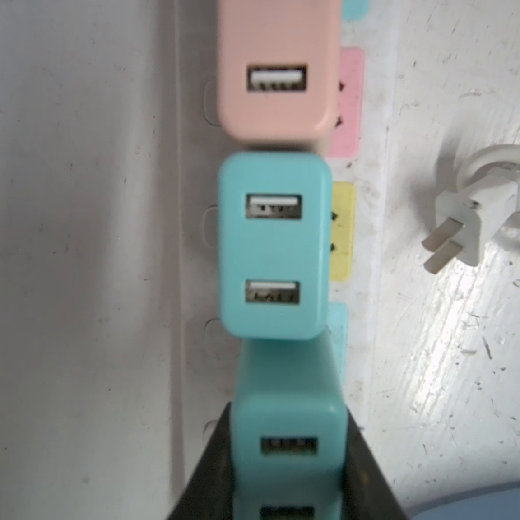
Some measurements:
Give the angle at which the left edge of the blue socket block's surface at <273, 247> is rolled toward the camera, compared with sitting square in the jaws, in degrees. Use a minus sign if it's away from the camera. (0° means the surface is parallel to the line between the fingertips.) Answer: -5
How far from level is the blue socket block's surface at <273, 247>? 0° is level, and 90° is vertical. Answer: 1 degree
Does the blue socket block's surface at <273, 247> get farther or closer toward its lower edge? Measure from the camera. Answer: farther
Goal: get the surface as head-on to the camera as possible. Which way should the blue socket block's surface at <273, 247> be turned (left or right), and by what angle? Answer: turn it 7 degrees right
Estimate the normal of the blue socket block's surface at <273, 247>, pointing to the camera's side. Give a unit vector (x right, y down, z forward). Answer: [-0.16, 0.20, -0.97]
